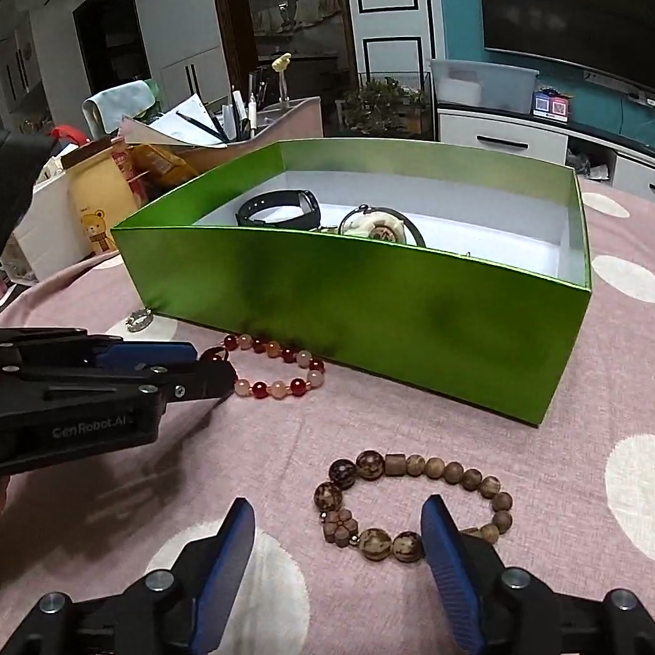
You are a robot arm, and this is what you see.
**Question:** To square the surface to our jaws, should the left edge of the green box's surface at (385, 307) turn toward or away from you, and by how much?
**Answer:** Turn it 28° toward me

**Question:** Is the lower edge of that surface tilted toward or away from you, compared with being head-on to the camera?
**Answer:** Away

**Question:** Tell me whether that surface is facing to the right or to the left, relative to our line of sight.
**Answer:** Left

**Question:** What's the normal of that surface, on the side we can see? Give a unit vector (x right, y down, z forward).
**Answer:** x=-0.49, y=0.59, z=-0.64

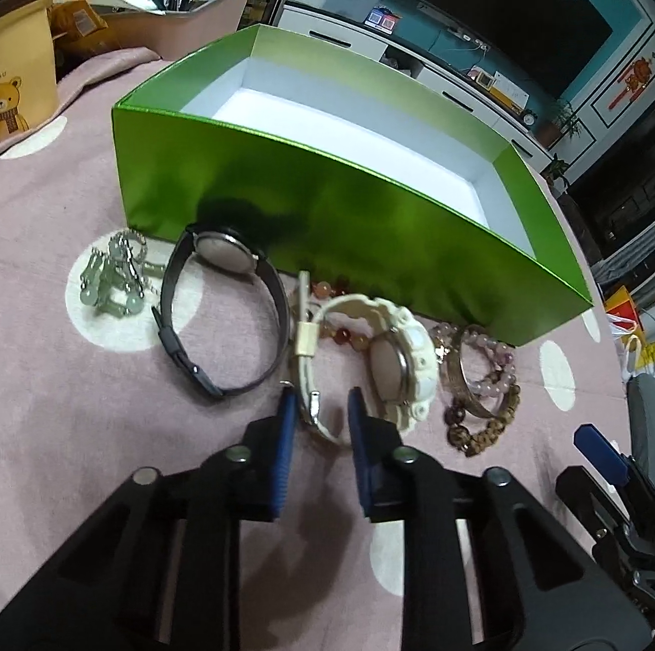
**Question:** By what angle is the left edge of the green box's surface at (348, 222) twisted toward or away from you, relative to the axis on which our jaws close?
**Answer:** 6° away

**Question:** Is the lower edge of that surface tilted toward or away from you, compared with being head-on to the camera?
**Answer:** Away

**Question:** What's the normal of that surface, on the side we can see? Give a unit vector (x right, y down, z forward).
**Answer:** x=-0.10, y=0.89, z=-0.46

